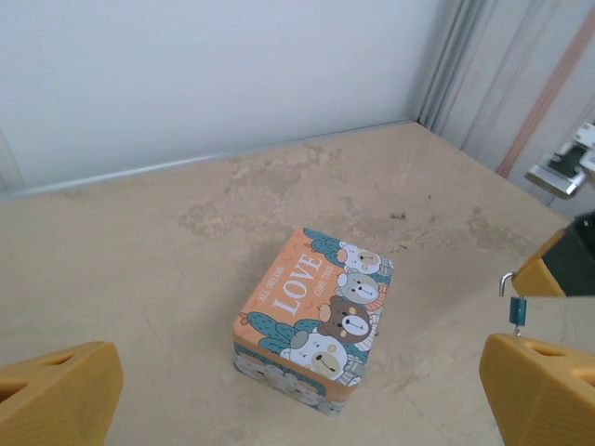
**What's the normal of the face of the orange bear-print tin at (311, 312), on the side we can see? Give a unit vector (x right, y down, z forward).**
x=0.13, y=-0.75, z=-0.65

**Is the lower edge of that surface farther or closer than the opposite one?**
Closer

